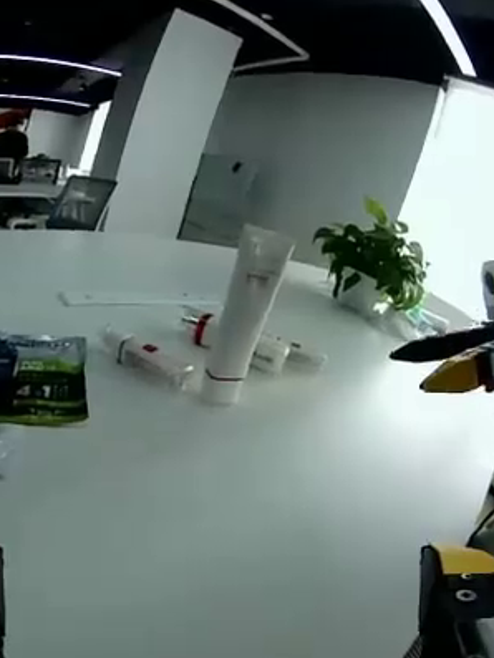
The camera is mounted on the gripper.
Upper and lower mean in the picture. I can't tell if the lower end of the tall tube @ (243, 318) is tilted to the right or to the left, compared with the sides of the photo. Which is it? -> left
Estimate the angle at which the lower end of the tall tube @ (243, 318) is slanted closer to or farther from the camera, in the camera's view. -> 18 degrees farther
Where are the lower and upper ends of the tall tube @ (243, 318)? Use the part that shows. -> (214, 405) and (272, 231)
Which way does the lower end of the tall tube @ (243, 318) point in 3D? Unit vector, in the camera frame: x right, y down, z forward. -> (-0.31, 0.90, 0.31)
